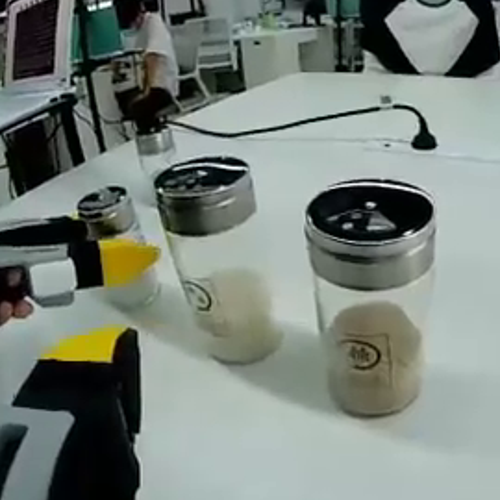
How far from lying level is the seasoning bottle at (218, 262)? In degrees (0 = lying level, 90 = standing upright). 87 deg
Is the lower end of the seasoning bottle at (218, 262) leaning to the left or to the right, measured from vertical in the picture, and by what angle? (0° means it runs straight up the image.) to the right by 14 deg
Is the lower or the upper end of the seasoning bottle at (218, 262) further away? the lower end
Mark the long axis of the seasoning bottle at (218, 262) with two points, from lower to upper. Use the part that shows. (247, 363) and (196, 158)
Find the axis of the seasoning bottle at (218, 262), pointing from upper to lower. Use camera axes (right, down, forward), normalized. (0.16, 0.85, 0.51)
